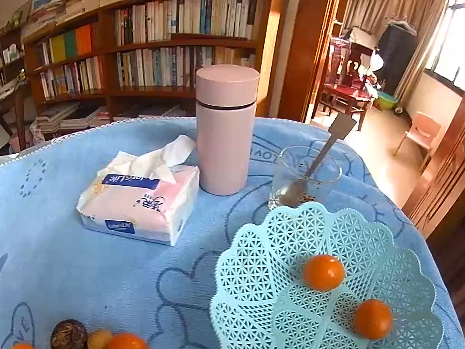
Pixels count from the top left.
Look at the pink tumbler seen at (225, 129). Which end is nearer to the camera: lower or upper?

the upper end

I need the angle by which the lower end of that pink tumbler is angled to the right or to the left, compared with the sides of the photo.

1° to the left

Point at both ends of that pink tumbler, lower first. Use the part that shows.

(224, 195) and (227, 64)

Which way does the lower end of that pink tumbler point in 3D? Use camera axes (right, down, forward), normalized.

(-0.02, 0.75, 0.66)

